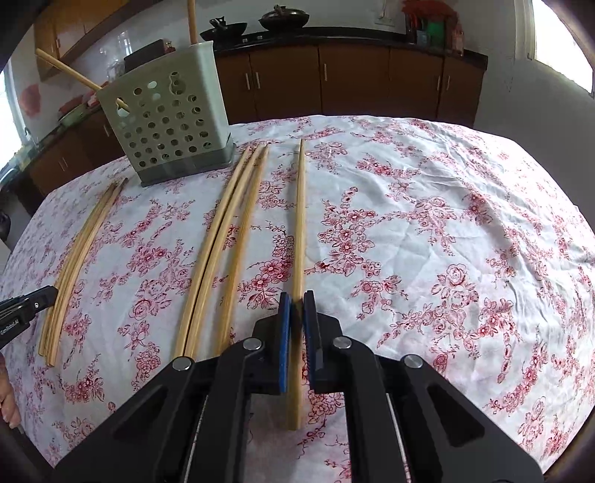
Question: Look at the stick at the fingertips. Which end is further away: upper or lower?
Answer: upper

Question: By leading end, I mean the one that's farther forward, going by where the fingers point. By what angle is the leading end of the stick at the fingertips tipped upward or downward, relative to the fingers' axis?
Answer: 36° up

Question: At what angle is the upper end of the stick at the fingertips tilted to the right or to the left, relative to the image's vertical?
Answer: 2° right

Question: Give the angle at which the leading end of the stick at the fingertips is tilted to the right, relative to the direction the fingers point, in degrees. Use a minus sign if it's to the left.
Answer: 2

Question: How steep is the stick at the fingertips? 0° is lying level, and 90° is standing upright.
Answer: 0°

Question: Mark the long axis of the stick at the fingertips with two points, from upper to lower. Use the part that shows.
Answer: (x=302, y=139) and (x=293, y=430)

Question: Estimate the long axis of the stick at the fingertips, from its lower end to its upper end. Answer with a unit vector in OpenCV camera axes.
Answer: [0.03, -0.77, 0.64]

